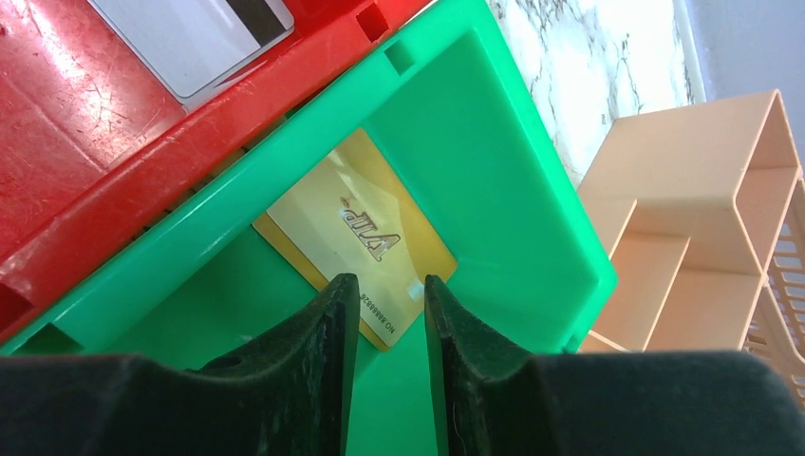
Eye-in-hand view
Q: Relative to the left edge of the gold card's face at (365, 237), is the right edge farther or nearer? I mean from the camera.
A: Farther
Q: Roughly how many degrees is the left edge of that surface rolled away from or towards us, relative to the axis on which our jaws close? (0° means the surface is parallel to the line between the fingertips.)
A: 34° towards us
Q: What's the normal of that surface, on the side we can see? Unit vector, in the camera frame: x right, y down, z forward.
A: [0.55, 0.07, -0.83]
